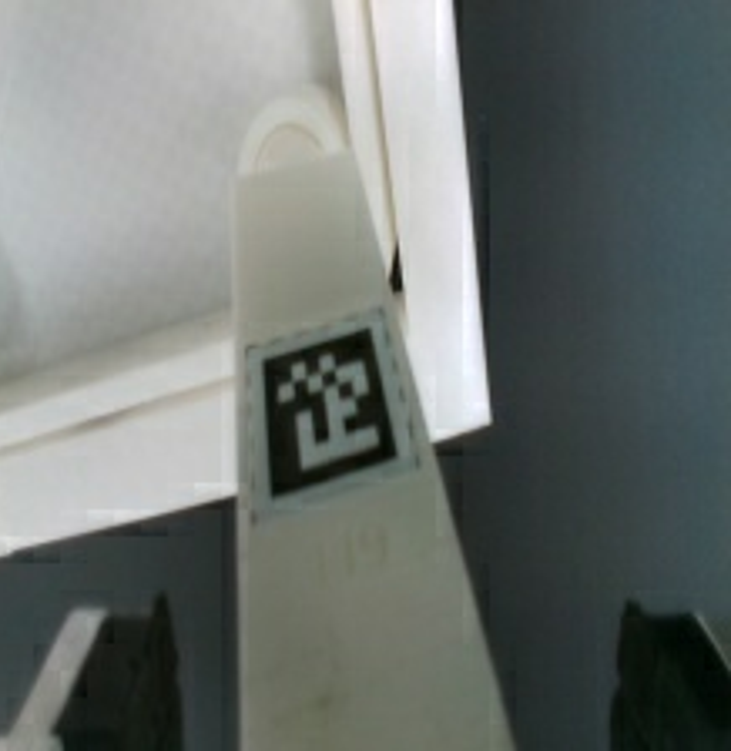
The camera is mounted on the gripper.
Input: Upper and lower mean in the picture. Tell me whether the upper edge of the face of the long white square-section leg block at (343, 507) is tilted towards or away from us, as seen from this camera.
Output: away
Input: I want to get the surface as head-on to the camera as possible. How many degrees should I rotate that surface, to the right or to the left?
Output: turn it right by 9°
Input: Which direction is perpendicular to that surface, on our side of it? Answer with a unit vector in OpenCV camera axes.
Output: [-0.09, -0.77, -0.64]
